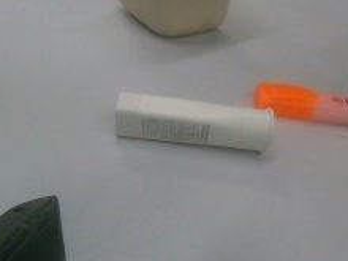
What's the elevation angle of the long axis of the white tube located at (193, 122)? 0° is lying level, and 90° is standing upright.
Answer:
4°
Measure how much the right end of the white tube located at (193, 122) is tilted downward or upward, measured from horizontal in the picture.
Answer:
downward by 6°
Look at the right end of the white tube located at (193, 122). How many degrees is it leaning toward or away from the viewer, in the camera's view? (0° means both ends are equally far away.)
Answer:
away from the viewer by 4°
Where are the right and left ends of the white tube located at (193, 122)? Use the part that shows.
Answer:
(272, 131) and (116, 114)
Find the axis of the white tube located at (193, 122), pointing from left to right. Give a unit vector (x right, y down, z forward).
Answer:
[1.00, 0.10, 0.01]
